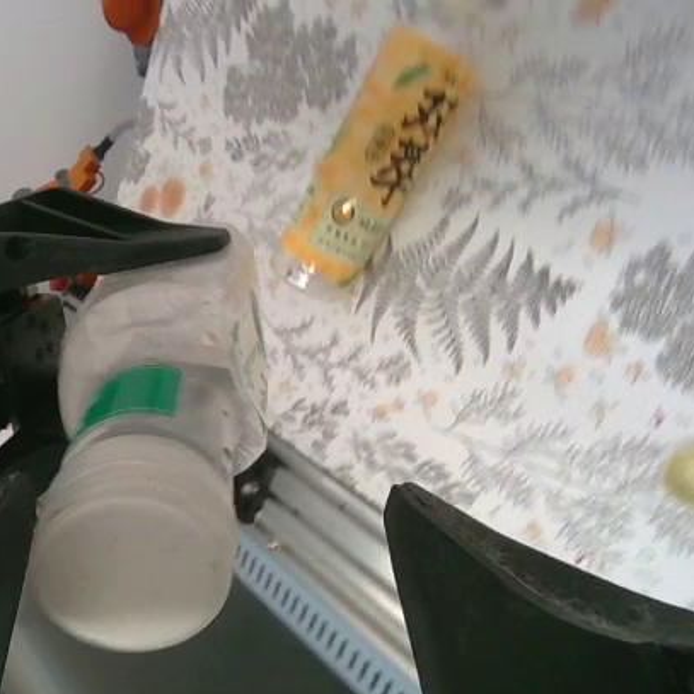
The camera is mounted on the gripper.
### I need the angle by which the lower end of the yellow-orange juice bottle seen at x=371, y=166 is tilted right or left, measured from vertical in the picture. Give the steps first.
Ends: lower x=314, y=276; upper x=436, y=41
Result: left by 27 degrees

